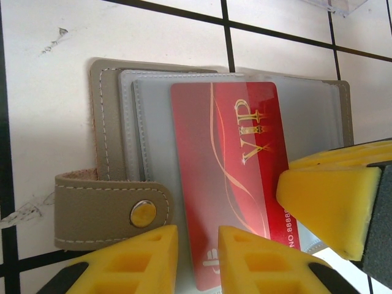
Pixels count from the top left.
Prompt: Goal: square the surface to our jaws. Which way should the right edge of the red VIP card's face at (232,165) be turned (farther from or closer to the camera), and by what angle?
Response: Turn it 20 deg closer to the camera

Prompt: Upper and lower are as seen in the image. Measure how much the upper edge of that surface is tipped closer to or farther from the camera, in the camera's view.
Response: 1 deg farther from the camera

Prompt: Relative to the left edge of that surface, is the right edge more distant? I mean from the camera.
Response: Yes

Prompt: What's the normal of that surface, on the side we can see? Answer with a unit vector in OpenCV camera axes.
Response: (0.34, -0.09, -0.93)

